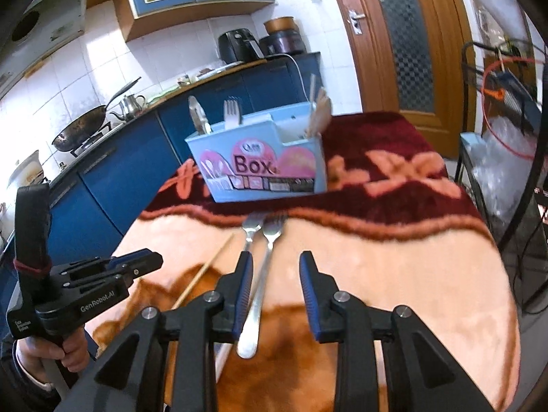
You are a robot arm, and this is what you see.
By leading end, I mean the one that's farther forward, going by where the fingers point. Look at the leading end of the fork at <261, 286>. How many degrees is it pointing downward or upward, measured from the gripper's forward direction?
up by 29°
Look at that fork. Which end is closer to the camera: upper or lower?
lower
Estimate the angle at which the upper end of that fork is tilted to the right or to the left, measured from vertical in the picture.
right by 12°
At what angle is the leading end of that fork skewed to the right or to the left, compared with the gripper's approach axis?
right by 10°
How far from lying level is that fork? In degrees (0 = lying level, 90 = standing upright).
2°
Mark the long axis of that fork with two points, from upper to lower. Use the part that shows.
<276, 213> and <245, 358>
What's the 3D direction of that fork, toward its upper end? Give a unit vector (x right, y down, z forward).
x=0.16, y=-0.69, z=0.71
